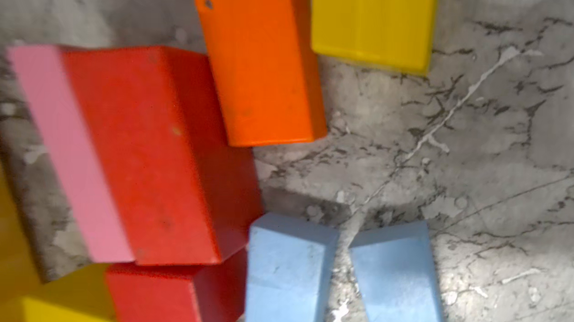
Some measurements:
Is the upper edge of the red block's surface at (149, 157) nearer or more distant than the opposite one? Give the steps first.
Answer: Normal (right, down, forward): [-0.42, 0.18, -0.89]
Result: nearer
